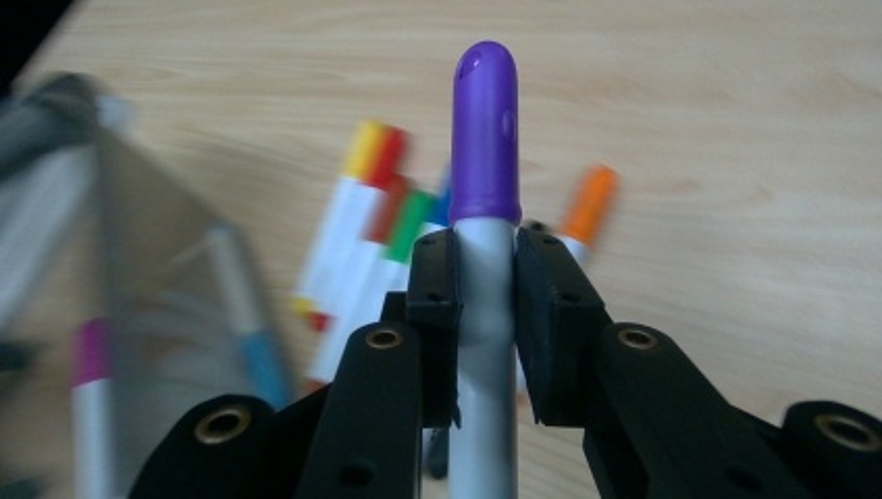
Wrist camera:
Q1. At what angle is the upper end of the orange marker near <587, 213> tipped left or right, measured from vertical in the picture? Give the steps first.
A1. Ends: upper <606, 166>; lower <568, 257>
Result: right by 23°

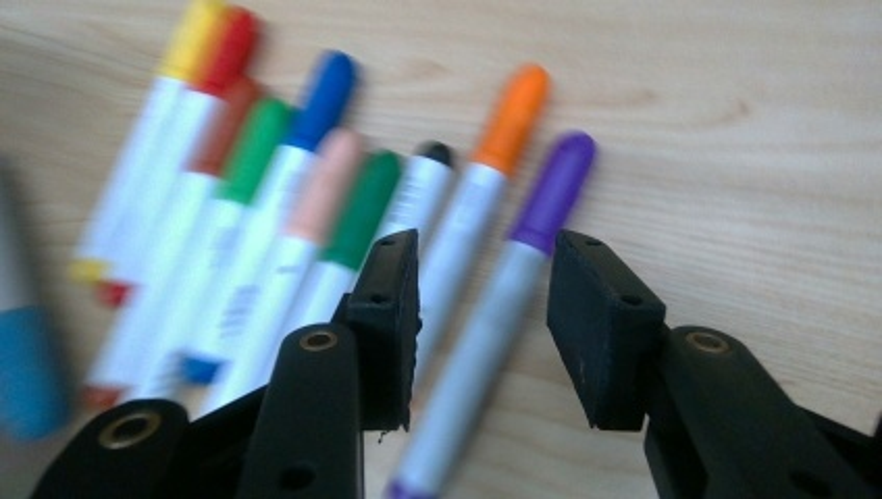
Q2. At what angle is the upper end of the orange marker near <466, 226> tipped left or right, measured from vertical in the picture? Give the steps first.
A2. Ends: upper <532, 64>; lower <403, 380>
Result: right by 22°

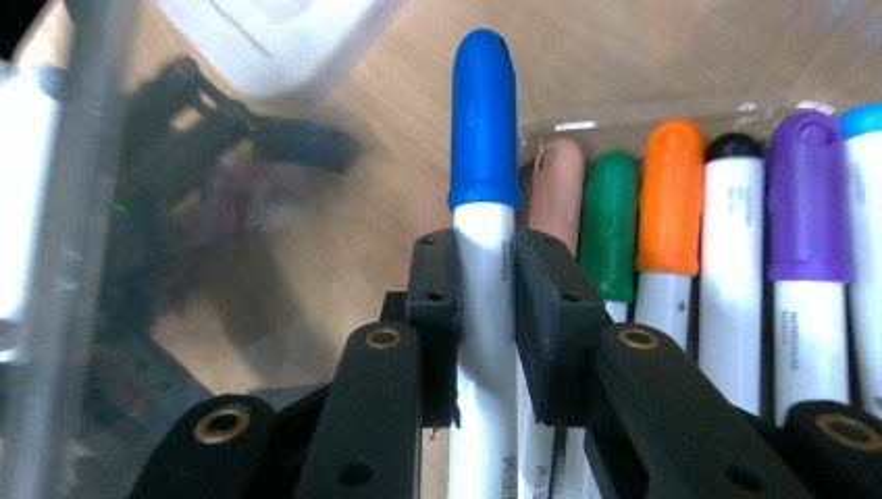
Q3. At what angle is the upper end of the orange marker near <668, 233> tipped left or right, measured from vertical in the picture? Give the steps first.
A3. Ends: upper <677, 121>; lower <659, 343>
Result: right by 4°

